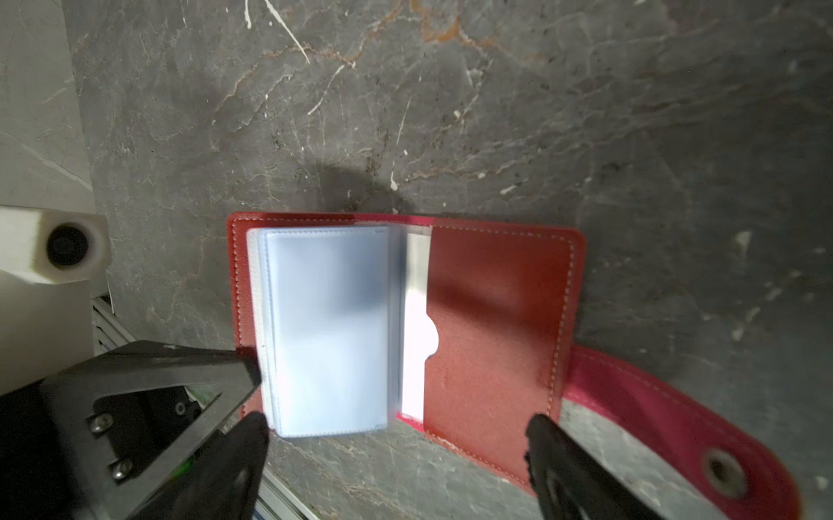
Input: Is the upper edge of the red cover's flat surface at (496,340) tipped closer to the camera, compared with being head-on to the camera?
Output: Yes.
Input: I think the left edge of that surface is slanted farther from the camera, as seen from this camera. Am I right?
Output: Yes.
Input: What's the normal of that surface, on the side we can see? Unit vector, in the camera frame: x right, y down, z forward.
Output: [-0.49, 0.16, -0.86]
